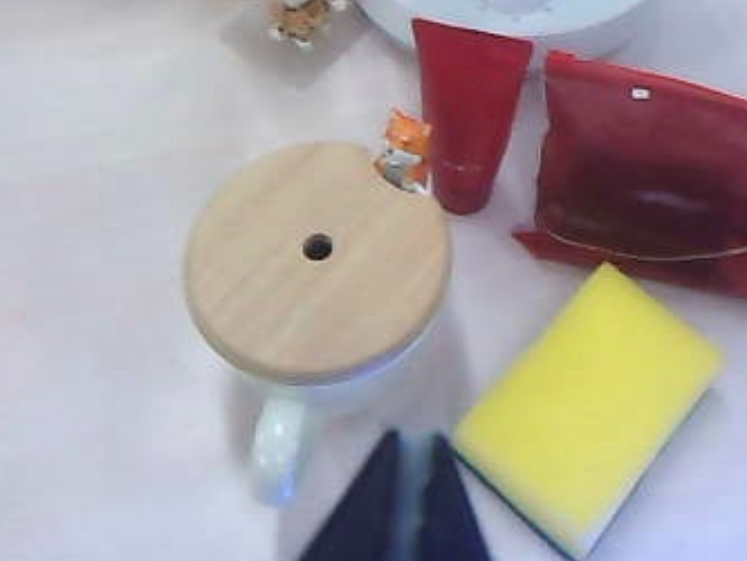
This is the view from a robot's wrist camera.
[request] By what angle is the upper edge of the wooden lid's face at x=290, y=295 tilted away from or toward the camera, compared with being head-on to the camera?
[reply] 26° away from the camera
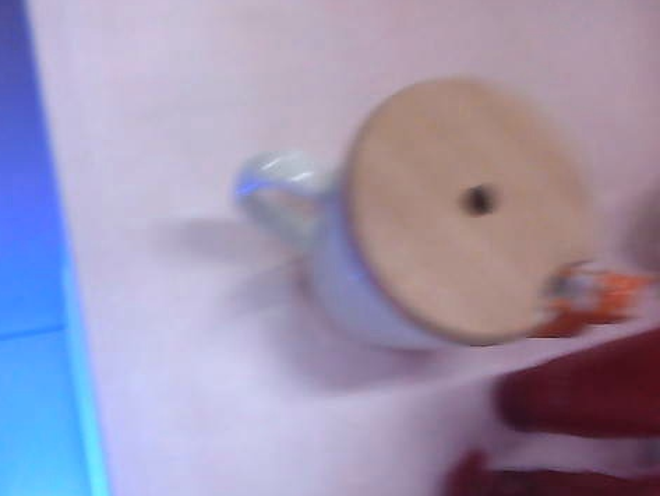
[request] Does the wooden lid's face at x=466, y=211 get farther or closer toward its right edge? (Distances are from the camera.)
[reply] farther
